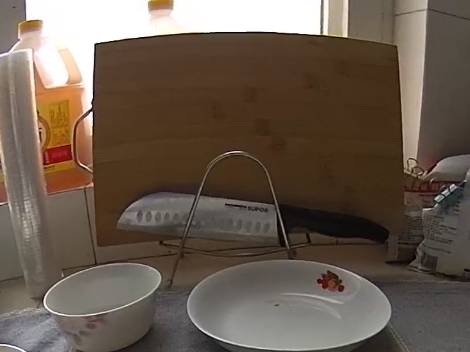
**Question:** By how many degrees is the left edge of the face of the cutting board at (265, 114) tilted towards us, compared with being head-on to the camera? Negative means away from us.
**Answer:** 8

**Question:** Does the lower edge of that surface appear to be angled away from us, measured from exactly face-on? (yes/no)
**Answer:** No.

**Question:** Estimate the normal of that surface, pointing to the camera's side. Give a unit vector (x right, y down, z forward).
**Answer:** (0.08, -0.14, -0.99)

